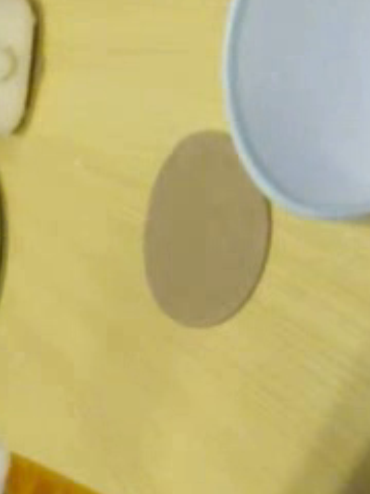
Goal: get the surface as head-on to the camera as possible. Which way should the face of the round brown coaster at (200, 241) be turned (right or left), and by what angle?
Turn it 51° right
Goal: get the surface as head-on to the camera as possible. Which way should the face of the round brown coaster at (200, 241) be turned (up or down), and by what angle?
Turn it 5° down
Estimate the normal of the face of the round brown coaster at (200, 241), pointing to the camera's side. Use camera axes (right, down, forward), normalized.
x=-0.79, y=-0.05, z=-0.62
